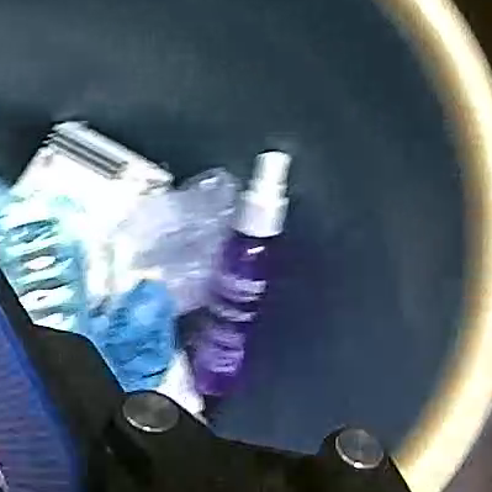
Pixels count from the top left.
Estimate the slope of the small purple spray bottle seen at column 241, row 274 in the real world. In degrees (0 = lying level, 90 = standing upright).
33°
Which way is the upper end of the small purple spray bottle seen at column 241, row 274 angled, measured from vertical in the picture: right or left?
Right
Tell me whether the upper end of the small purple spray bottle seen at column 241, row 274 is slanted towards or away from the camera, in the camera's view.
Towards
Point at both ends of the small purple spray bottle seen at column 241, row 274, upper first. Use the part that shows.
column 274, row 150 and column 200, row 396
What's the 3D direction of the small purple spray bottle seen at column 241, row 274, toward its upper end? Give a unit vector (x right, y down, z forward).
(0.26, -0.94, -0.21)
